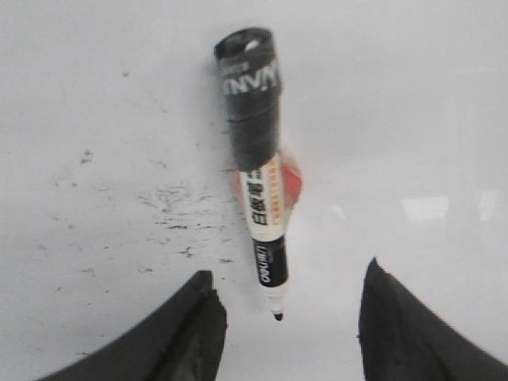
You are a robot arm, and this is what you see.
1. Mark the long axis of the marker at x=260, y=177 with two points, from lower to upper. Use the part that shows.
x=278, y=320 and x=240, y=29
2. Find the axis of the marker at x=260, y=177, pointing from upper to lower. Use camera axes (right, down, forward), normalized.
x=0.11, y=0.79, z=0.60
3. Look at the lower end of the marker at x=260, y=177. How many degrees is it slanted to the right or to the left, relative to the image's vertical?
Right by 7°.
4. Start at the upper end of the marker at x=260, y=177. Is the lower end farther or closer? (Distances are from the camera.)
Farther.
